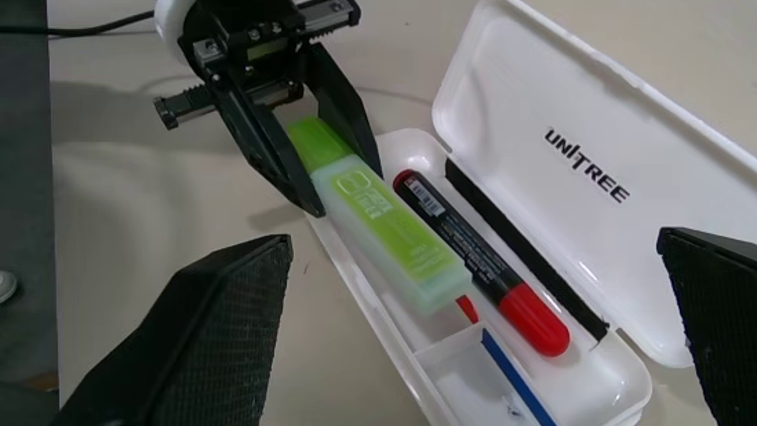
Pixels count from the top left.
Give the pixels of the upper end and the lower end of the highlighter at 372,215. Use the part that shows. 294,122 and 448,306
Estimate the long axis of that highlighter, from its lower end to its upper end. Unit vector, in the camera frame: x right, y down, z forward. [-0.52, -0.62, 0.58]
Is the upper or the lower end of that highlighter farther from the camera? upper
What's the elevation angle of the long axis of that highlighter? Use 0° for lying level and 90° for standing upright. 1°
